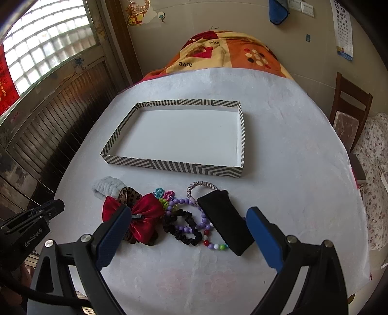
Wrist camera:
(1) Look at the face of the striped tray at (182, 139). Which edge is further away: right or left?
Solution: Left.
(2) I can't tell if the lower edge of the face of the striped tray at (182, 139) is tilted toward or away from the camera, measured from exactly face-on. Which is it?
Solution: Toward.
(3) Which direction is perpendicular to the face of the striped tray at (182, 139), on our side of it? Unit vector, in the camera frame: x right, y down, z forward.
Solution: [-0.10, -0.61, -0.78]
